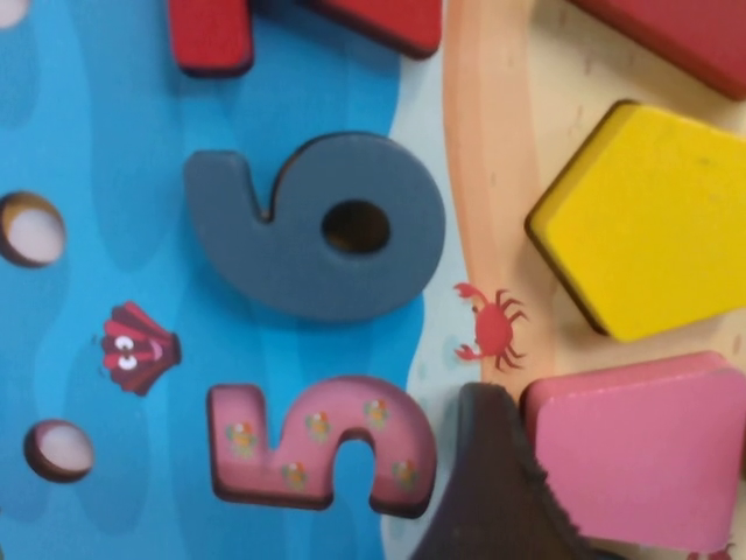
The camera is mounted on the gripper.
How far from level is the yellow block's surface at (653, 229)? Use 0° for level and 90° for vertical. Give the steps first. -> Normal (right, down, forward): [-0.04, 0.25, -0.97]
Up: [-0.03, 0.27, -0.96]
Result: 1 degree
